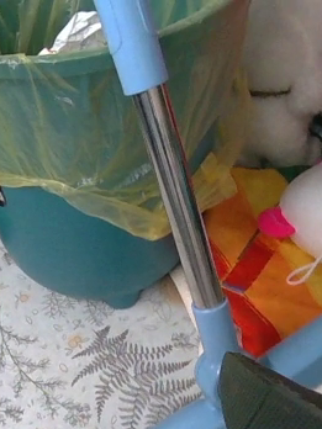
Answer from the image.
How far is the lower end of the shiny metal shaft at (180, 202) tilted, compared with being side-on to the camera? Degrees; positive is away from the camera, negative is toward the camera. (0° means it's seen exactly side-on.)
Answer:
21
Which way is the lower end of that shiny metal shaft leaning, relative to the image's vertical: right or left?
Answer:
Right
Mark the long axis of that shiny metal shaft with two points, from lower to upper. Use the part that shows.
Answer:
(209, 308) and (149, 89)
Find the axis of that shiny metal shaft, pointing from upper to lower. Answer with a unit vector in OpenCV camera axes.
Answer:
(0.28, 0.89, 0.35)
